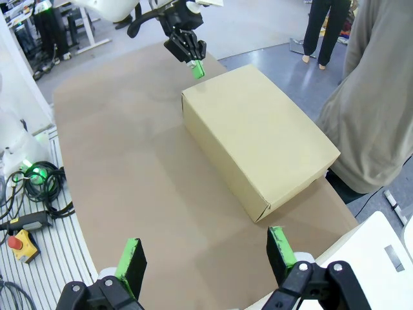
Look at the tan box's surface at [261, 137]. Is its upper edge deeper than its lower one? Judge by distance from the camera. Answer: Yes
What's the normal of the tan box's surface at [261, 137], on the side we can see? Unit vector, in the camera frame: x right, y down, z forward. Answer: [0.01, -0.54, -0.84]
